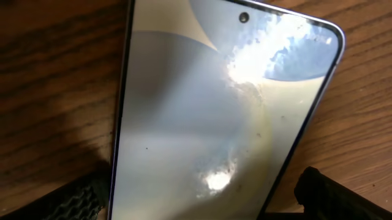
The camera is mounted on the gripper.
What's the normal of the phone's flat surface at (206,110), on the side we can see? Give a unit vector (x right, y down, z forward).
x=0.29, y=0.43, z=-0.86
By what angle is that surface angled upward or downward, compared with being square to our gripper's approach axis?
0°.
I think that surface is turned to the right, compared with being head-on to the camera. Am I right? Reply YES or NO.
YES
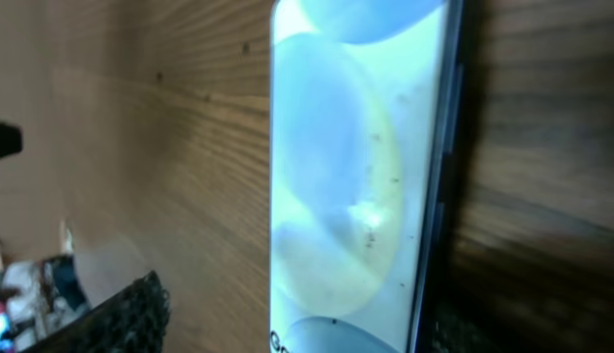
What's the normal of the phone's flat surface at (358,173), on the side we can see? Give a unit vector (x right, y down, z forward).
x=-0.71, y=0.13, z=-0.69
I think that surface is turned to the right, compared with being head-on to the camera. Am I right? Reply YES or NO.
NO
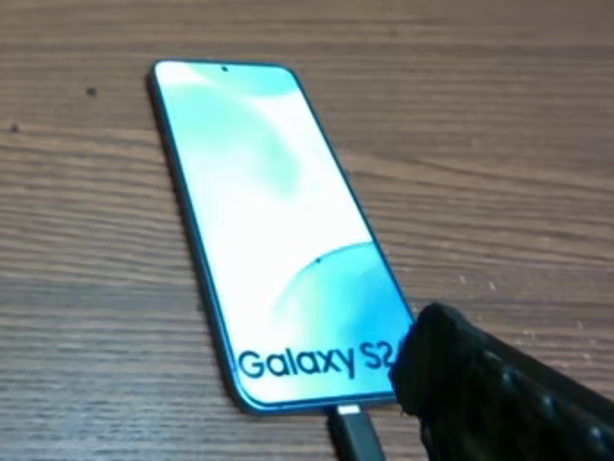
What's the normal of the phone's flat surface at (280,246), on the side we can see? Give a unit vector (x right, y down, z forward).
x=0.41, y=-0.52, z=-0.74
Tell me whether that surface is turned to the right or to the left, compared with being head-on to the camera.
To the right.
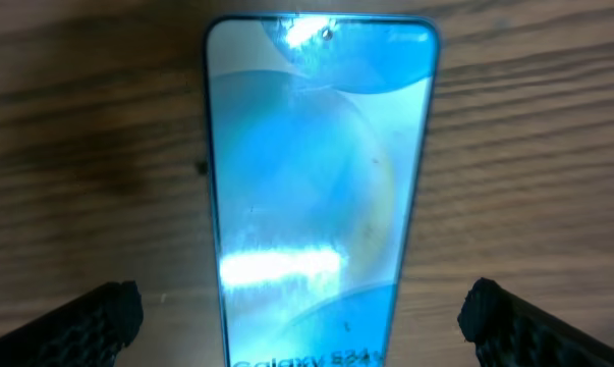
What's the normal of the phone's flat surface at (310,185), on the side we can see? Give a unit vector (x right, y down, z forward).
x=0.19, y=0.37, z=-0.91
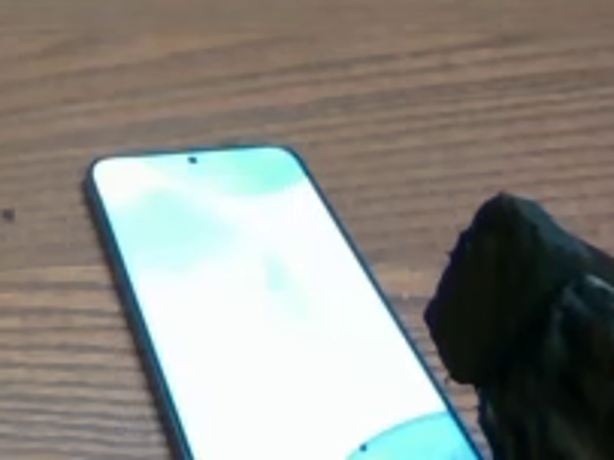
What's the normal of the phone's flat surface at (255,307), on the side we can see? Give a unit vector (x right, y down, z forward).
x=0.21, y=-0.67, z=-0.71
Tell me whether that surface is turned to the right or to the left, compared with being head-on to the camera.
To the right.
